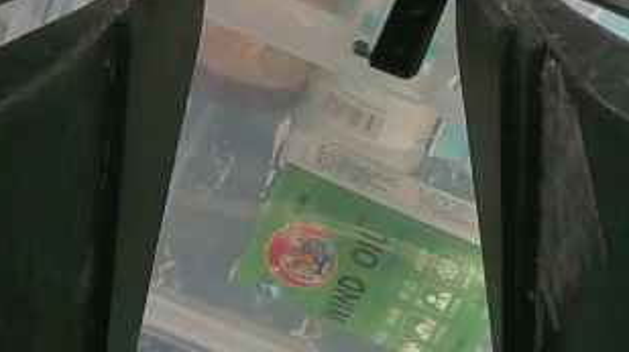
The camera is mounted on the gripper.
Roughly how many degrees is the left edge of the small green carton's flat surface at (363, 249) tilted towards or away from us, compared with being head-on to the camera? 5° away from us
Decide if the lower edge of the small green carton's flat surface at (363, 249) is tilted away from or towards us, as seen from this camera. away from us
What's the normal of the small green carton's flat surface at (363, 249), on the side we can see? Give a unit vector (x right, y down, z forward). [-0.12, 0.52, -0.84]
